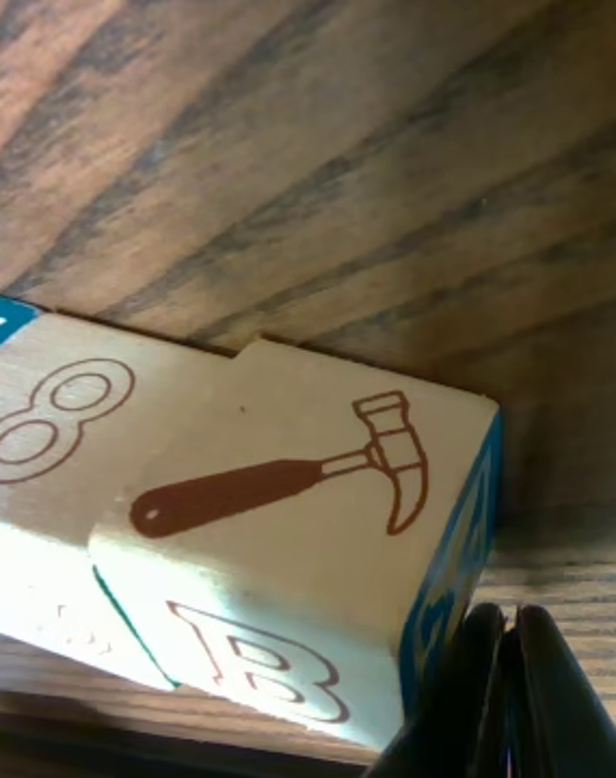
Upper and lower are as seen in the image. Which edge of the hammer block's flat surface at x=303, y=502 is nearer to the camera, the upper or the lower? lower
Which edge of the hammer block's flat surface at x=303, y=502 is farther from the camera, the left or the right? left
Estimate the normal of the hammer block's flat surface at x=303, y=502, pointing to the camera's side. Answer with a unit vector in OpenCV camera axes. x=-0.16, y=-0.69, z=-0.71
